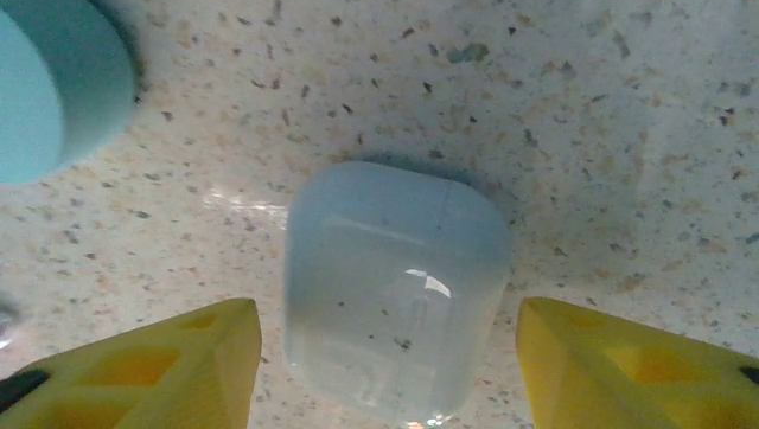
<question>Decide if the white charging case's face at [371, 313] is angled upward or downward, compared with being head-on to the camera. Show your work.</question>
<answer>Normal (right, down, forward): (-0.28, 0.47, -0.84)
Result: downward</answer>
